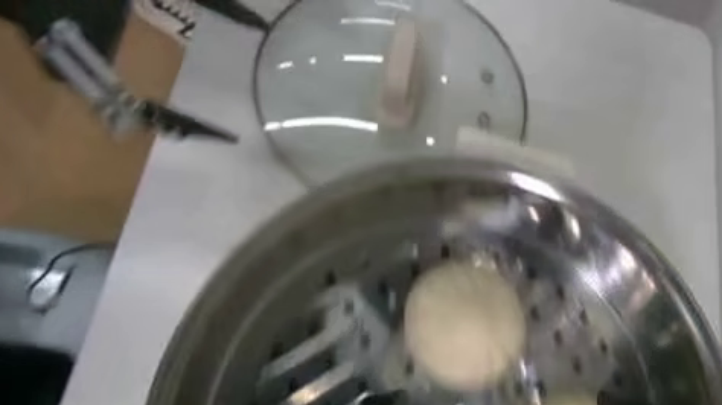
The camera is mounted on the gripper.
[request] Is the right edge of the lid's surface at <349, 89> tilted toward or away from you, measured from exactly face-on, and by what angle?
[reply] 1 deg toward me
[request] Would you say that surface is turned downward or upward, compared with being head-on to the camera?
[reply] Upward
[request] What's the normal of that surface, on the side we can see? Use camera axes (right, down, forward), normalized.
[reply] x=-0.01, y=-0.43, z=-0.90
